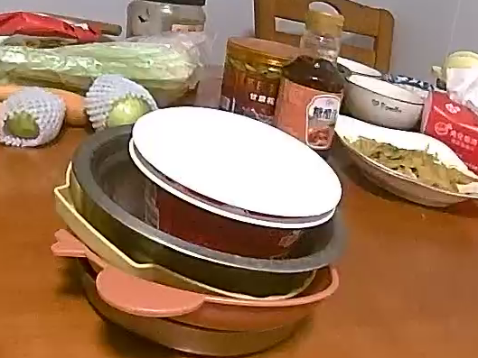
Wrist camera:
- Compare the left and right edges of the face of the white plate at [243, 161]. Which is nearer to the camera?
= Left.
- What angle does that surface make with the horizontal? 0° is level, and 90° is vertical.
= 10 degrees.
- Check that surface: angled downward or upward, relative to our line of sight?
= Up.
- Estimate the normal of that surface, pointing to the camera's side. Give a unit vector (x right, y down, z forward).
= x=0.31, y=-0.82, z=-0.48
